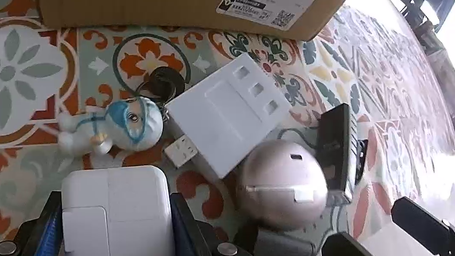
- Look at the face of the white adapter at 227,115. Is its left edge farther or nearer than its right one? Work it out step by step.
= Normal (right, down, forward): x=0.44, y=-0.37, z=-0.82
Result: nearer
